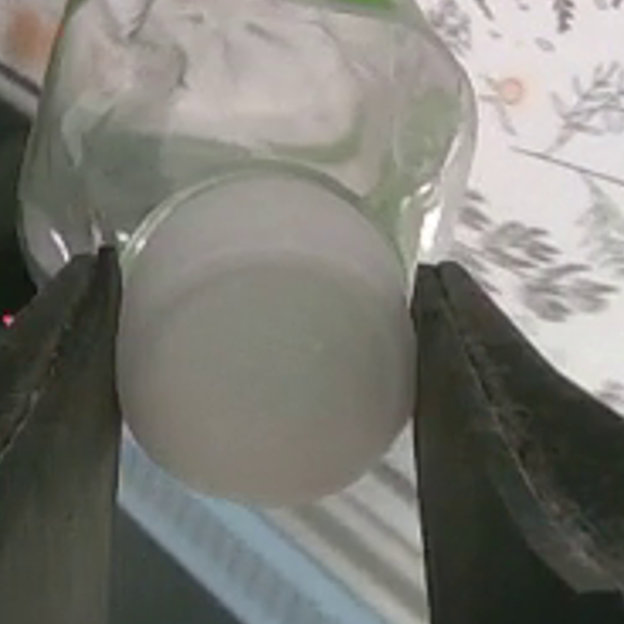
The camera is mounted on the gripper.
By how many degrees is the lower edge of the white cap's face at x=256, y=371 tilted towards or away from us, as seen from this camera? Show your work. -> Normal (right, down, forward): (0.06, 0.41, -0.91)
Result: 26° away
